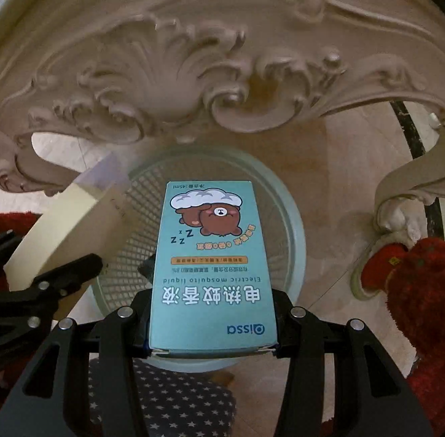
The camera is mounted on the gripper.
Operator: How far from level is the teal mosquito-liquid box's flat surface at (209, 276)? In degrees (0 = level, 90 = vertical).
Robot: 24 degrees.
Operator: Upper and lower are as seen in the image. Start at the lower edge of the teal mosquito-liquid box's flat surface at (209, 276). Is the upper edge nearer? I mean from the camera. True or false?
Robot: False.
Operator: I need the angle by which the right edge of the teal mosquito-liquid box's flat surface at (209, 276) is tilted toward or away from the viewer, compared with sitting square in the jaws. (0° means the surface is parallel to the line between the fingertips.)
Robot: 0 degrees.
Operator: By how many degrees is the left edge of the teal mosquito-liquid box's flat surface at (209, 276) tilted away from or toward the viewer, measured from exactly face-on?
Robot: 0 degrees.
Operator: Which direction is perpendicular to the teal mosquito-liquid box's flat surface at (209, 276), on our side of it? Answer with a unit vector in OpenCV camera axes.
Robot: (0.05, -0.60, -0.80)
